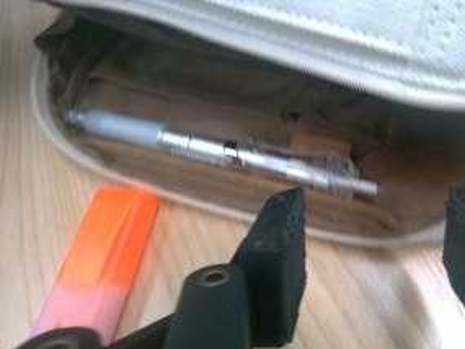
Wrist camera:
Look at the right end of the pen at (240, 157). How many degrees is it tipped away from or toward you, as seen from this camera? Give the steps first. Ends: right (377, 191); left (64, 113)
Axis, left to right (right, down, forward): x=0.88, y=0.23, z=-0.42
Result: 29 degrees toward me
